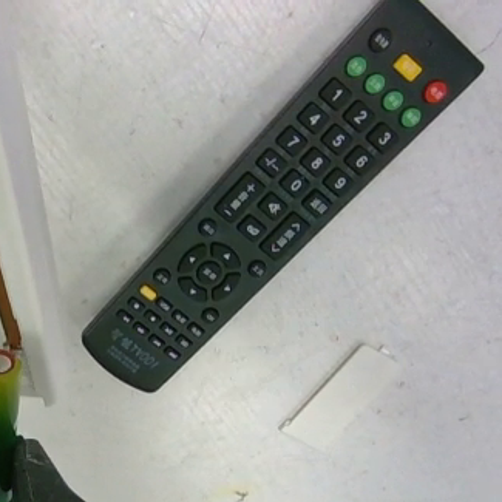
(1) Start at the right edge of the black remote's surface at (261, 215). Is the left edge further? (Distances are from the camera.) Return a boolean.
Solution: False
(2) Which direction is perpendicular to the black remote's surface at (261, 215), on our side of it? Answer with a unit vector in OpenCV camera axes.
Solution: x=0.20, y=0.26, z=-0.94
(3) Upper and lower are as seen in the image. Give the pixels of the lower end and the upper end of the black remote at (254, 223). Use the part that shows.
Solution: (109, 371) and (450, 25)
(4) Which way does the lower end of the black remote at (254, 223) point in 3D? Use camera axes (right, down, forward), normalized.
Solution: x=-0.69, y=0.72, z=0.05
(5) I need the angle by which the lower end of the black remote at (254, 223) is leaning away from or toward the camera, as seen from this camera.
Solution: 1° away from the camera
